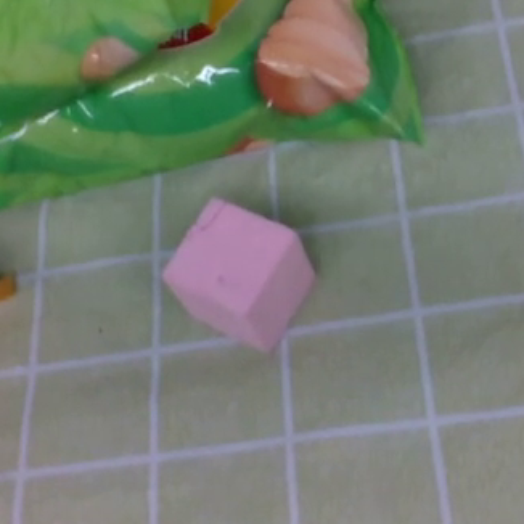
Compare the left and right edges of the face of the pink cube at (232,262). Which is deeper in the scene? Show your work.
Normal (right, down, forward): [-0.24, -0.43, -0.87]
Result: the left edge

